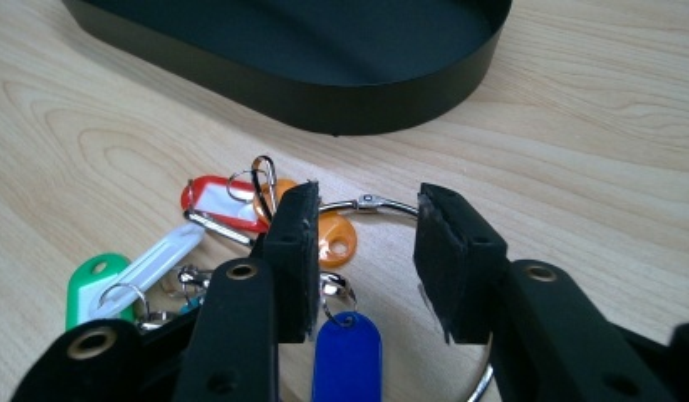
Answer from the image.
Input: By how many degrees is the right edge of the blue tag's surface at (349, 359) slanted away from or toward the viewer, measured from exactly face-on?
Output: 1° away
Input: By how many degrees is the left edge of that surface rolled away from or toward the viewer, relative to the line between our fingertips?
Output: 1° away
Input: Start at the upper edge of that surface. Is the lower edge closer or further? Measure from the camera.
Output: Closer
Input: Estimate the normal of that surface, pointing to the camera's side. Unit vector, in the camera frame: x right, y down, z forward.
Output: (0.00, -0.54, -0.84)
